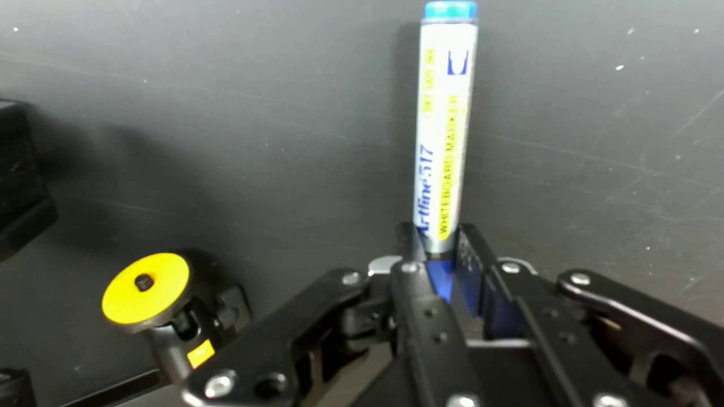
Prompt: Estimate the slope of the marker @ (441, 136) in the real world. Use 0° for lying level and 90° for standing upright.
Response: 0 deg

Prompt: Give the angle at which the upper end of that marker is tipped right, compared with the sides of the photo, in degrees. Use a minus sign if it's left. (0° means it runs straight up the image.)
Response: 4

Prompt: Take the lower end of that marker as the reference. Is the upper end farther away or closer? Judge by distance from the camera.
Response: closer

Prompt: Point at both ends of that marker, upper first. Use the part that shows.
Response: (449, 0) and (433, 258)

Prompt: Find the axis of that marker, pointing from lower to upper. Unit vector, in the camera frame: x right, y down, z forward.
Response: (-0.01, -0.92, -0.39)

